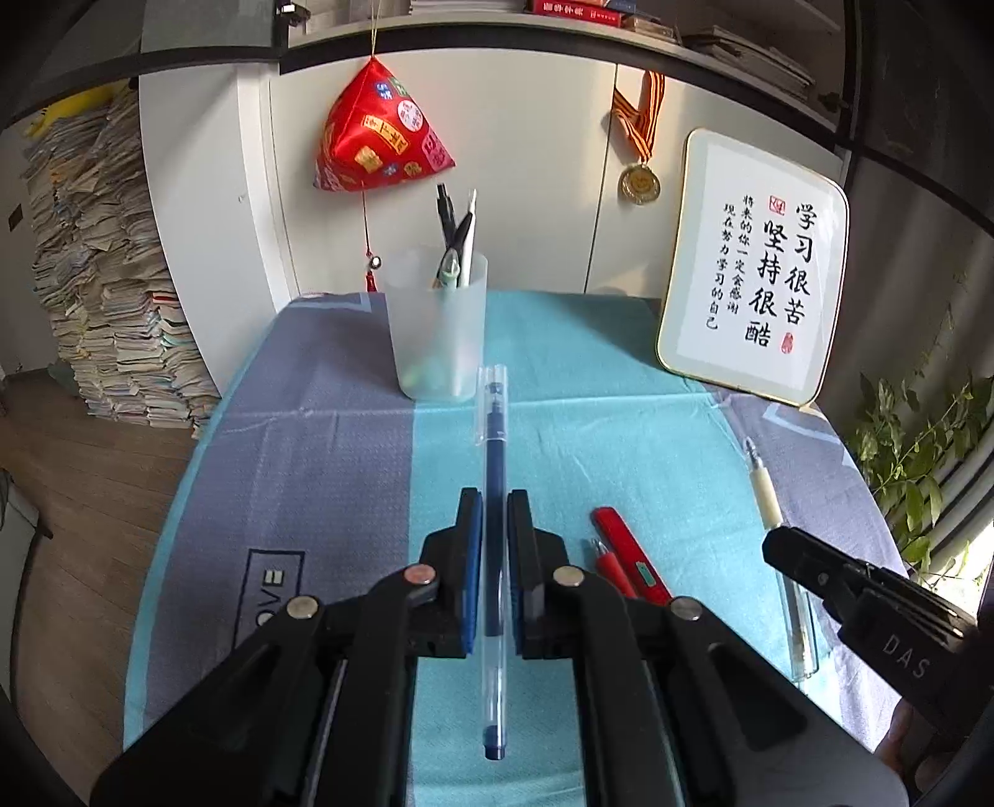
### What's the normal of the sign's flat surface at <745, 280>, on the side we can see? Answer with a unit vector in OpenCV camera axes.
[-0.22, 0.29, -0.93]

